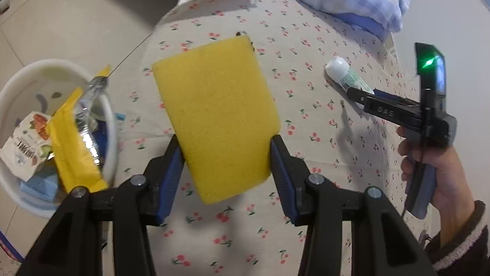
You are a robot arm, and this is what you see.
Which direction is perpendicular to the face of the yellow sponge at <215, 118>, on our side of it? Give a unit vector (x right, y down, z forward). x=0.33, y=0.08, z=-0.94
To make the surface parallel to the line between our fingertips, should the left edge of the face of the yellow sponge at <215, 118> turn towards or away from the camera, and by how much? turn it away from the camera by 13°
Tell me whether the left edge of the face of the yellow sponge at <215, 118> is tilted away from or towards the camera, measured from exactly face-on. towards
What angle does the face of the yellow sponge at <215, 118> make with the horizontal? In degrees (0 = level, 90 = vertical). 17°
